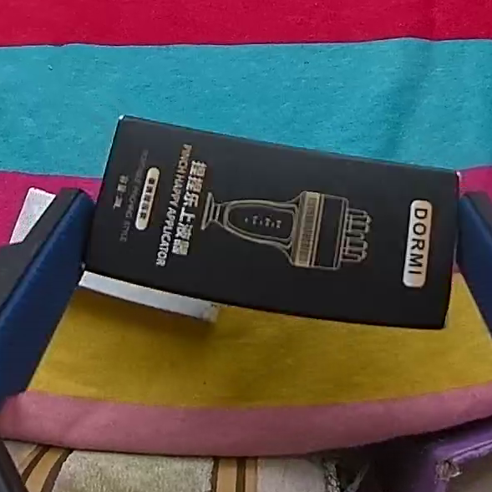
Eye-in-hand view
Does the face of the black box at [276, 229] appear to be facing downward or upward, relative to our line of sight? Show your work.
Normal (right, down, forward): [-0.03, -0.14, -0.99]
Result: Upward.
